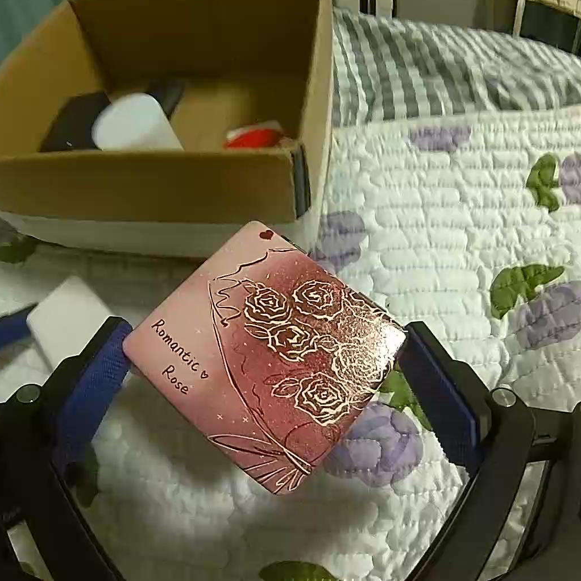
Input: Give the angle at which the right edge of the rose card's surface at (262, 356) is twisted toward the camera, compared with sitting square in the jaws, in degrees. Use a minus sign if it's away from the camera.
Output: -1
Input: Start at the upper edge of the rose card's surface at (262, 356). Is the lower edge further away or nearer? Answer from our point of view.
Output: nearer
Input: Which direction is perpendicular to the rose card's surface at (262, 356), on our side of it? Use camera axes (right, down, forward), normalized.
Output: (0.08, -0.39, -0.92)
